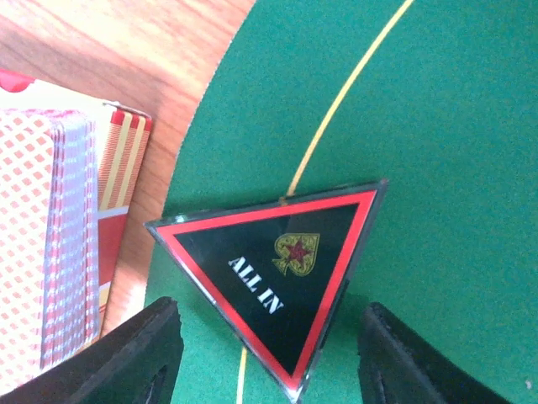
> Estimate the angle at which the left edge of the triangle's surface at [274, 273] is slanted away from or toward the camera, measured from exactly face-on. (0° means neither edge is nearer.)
Away by 9°.
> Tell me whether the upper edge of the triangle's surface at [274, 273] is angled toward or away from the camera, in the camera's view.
Toward.
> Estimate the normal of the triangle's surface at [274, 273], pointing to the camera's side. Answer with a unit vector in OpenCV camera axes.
x=-0.16, y=0.09, z=-0.98
